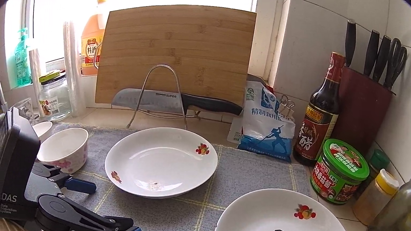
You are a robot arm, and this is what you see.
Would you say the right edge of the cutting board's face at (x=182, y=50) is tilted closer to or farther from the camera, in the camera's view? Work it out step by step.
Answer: Normal (right, down, forward): x=-0.10, y=0.07, z=-0.99
Result: closer to the camera
